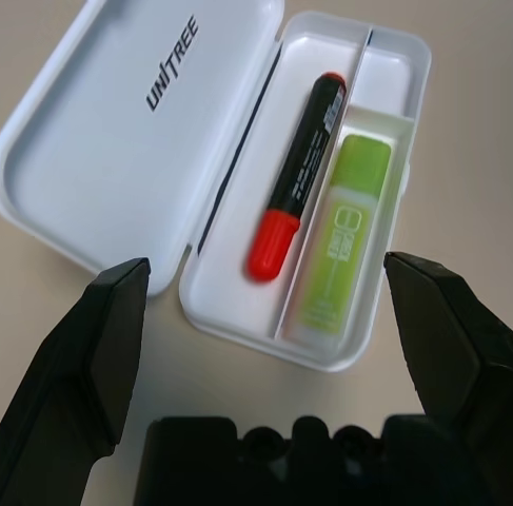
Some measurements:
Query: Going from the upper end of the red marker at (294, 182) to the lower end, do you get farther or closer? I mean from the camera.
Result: closer
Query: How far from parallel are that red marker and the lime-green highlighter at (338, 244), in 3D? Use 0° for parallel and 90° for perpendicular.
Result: 0°
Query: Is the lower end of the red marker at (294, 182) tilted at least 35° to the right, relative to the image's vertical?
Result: no
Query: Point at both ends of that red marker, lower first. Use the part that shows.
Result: (259, 281) and (334, 73)
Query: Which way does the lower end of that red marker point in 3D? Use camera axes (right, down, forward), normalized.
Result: (-0.33, 0.88, -0.35)
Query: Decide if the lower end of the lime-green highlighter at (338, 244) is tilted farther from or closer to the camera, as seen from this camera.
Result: closer to the camera
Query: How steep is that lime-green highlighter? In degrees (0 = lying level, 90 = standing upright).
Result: 2°
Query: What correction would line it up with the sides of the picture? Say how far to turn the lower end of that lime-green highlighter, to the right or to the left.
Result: turn it 16° to the right
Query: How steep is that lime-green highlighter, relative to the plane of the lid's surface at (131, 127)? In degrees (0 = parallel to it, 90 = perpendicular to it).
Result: 1°
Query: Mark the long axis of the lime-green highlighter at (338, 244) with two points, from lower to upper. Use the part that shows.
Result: (308, 345) and (370, 137)
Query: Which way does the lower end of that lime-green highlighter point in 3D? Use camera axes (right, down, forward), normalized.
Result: (-0.32, 0.88, -0.35)
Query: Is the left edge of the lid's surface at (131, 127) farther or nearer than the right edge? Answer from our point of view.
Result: nearer
